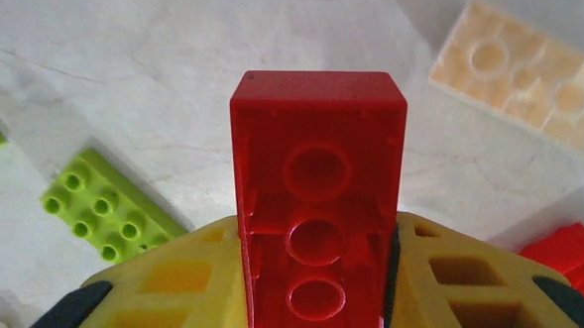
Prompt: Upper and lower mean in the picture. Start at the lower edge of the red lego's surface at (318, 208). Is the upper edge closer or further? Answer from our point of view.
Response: closer

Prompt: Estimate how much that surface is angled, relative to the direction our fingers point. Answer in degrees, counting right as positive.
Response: -1

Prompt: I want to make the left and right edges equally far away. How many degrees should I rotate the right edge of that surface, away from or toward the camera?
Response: turn it 1 deg away from the camera

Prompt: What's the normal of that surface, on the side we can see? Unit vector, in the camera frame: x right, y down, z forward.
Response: x=-0.07, y=0.44, z=-0.89

